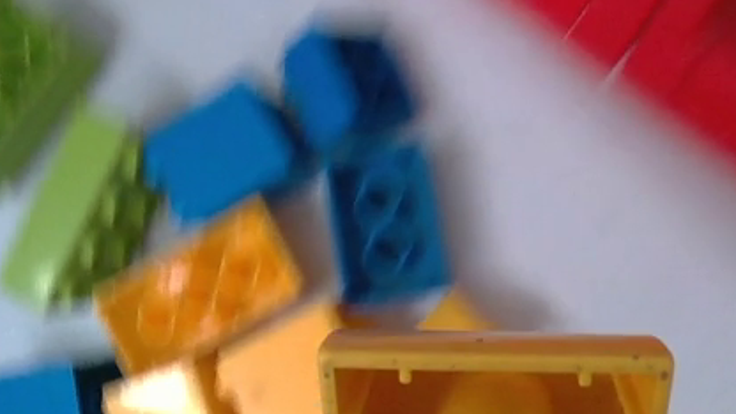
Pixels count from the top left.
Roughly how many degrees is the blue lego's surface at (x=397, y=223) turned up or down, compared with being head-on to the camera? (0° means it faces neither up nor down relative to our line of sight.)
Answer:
Up by 2 degrees
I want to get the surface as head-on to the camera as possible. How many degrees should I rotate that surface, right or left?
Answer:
Turn it right by 11 degrees
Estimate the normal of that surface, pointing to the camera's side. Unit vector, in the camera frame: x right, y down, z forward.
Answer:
(-0.24, -0.05, -0.97)
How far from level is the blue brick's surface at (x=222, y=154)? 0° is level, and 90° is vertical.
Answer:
1 degree
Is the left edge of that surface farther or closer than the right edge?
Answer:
Farther
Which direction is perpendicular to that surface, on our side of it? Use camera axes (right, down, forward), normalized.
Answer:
(-0.27, -0.06, -0.96)
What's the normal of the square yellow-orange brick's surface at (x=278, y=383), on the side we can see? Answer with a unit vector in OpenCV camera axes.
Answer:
(-0.26, -0.07, -0.96)
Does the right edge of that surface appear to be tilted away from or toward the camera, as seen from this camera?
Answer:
Toward the camera
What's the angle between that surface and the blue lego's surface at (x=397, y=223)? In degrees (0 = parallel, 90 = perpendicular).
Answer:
2 degrees
